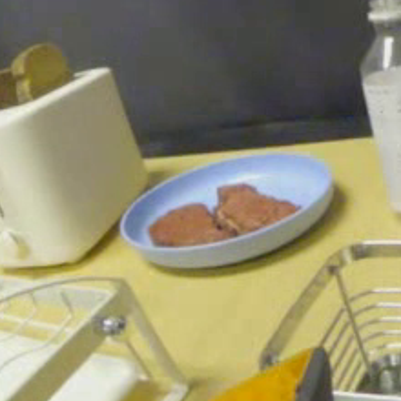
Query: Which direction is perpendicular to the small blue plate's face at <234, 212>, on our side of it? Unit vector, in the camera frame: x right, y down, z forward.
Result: [-0.37, -0.83, -0.42]
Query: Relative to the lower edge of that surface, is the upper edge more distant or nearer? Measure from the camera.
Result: More distant
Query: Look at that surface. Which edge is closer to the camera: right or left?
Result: Right
